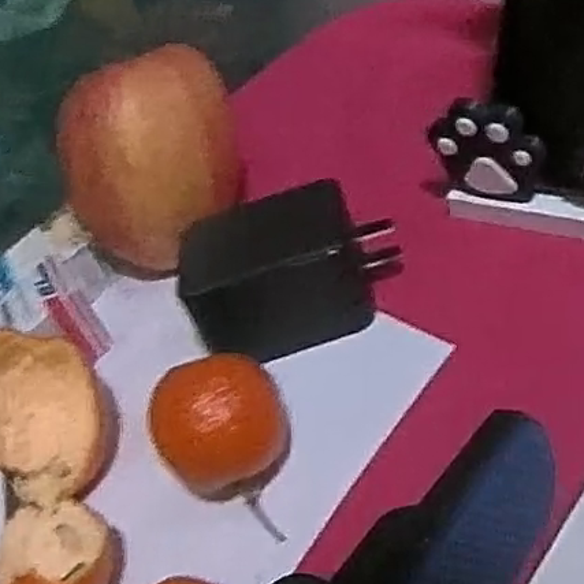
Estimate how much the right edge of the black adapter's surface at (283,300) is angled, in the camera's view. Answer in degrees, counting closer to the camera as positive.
-3

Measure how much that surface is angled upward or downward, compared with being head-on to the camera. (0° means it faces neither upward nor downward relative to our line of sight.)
39 degrees down.

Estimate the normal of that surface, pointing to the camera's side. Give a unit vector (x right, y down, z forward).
x=0.04, y=0.63, z=-0.78

